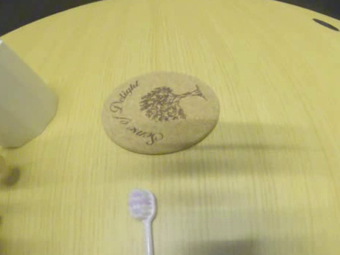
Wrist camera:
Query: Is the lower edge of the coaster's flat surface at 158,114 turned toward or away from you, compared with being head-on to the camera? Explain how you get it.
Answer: Normal (right, down, forward): x=-0.07, y=-0.57, z=-0.82
Result: toward me
